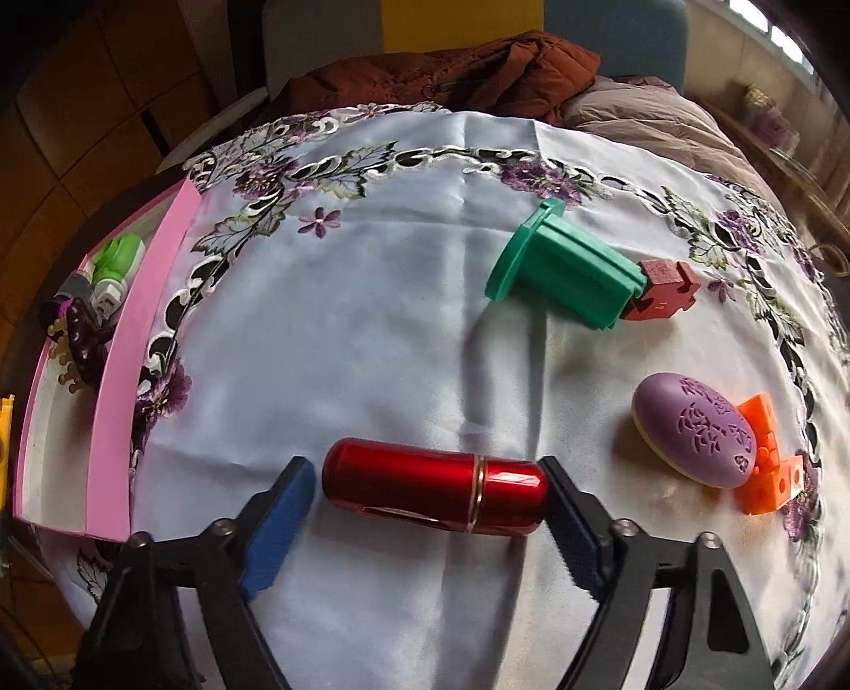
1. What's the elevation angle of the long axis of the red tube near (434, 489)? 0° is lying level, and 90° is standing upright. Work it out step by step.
Ends: right (546, 501); left (323, 467)
Axis, left to right (right, down, forward): x=0.99, y=0.13, z=-0.11
Up: x=-0.05, y=-0.50, z=-0.87
Result: 1 degree
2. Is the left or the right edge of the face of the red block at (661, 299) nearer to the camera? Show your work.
Normal (right, down, forward): x=0.10, y=0.84, z=-0.54
Result: left
